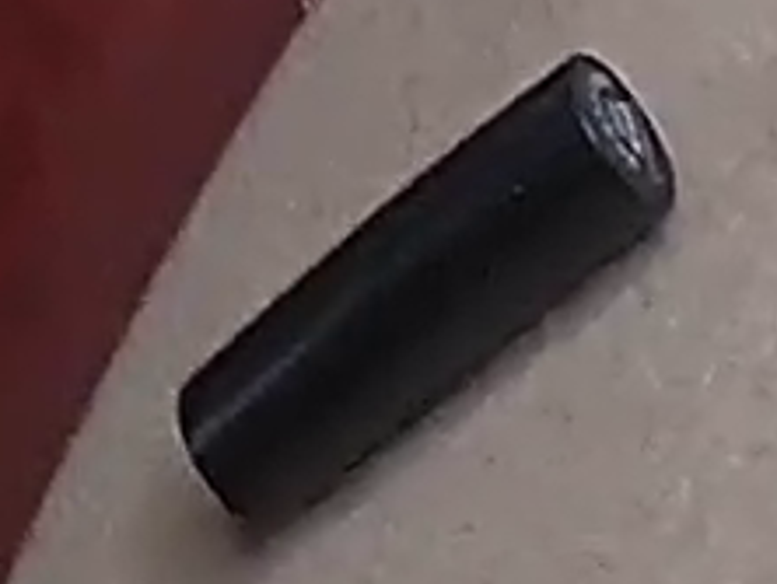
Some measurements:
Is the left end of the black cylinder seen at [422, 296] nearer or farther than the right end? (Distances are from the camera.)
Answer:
farther
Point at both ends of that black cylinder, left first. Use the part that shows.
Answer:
[208, 488] and [646, 114]
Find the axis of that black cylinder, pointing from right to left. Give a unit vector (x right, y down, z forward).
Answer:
(-0.71, 0.55, 0.43)
